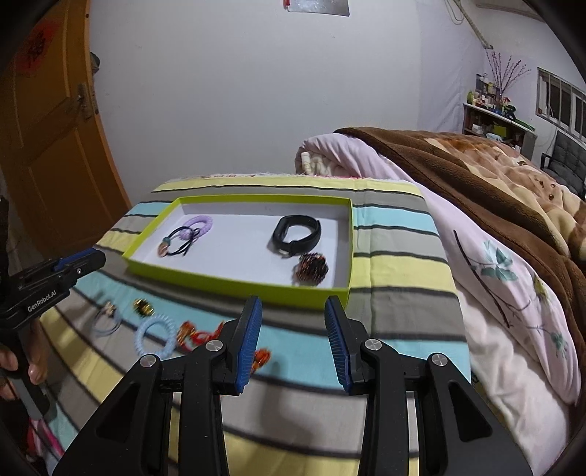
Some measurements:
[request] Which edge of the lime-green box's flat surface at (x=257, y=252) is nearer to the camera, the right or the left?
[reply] Right.
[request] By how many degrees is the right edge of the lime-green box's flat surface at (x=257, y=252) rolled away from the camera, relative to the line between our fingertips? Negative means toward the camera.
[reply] -5
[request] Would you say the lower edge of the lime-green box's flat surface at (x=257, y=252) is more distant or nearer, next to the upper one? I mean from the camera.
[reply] Nearer.
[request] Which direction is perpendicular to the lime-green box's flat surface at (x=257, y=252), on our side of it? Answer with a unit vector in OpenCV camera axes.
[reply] [-0.08, -0.77, -0.63]
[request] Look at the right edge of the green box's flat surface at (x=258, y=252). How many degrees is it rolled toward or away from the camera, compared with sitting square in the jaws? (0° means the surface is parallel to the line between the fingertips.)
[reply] Toward by 5 degrees.
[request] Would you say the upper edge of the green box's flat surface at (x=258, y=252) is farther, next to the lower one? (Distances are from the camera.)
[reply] Yes.
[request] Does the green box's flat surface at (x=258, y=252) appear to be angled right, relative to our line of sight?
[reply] No.
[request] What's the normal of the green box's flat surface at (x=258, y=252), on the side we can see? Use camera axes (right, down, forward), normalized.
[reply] [-0.08, -0.77, -0.63]
